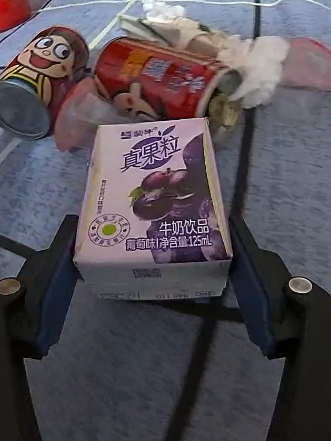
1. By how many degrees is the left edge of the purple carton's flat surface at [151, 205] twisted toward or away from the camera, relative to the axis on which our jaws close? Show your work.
Normal (right, down, forward): (-0.11, -0.56, -0.82)
Line between the fingertips: (1.00, 0.00, 0.05)
Result: away by 8°
